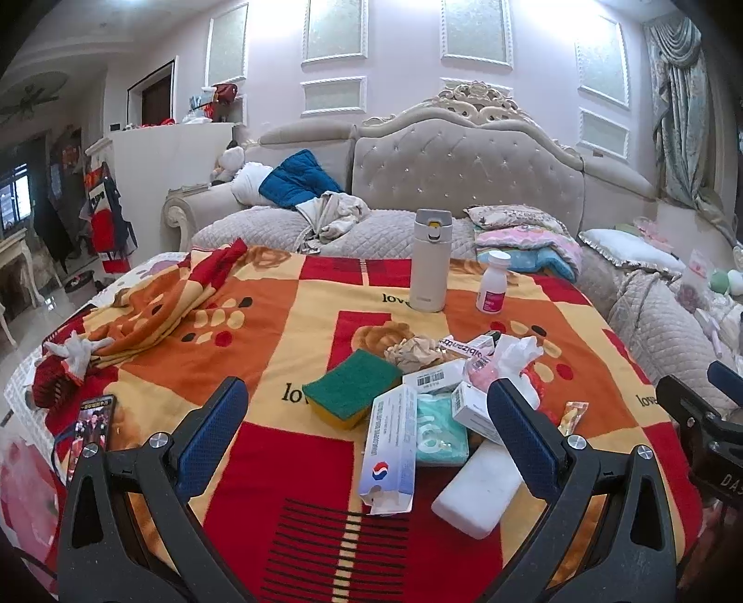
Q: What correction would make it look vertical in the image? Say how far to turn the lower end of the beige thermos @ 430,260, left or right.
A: Turn it right by 2°
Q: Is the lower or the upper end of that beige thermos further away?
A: Lower
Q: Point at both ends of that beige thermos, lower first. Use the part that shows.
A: 427,312 and 431,209
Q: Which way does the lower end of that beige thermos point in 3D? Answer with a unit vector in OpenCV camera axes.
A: [0.05, 0.86, 0.50]
